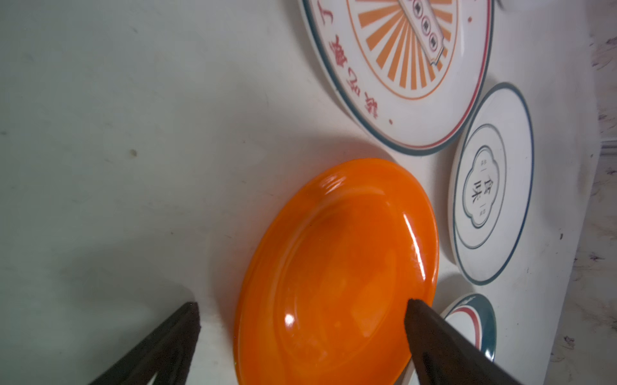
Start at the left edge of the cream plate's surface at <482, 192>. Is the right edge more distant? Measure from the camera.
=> yes
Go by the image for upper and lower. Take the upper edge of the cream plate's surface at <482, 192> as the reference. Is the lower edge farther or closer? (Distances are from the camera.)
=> farther
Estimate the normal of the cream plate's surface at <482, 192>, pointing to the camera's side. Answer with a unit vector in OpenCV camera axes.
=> x=0.52, y=0.12, z=-0.85
